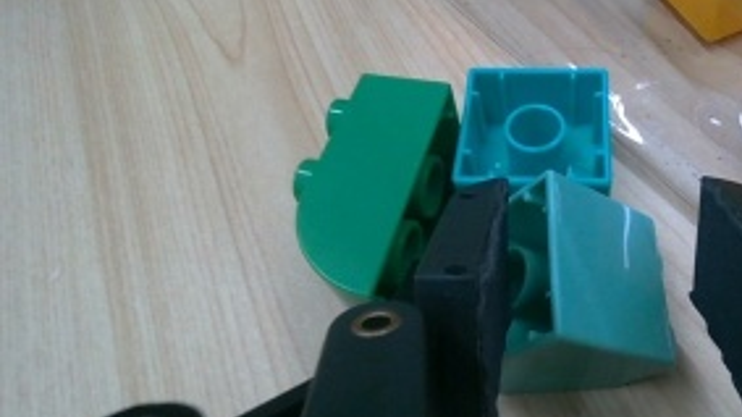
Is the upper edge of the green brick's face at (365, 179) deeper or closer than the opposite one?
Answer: deeper
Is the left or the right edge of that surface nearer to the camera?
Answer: the right edge
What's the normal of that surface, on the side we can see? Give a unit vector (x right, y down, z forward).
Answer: [-0.28, -0.51, -0.81]
